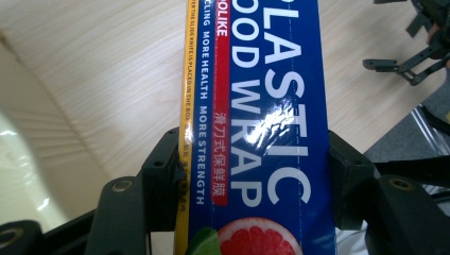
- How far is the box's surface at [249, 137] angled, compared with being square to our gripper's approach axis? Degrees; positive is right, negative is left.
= 4
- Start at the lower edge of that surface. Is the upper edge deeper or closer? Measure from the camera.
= Deeper
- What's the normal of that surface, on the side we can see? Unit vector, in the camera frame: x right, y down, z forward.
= (0.05, -0.25, -0.97)
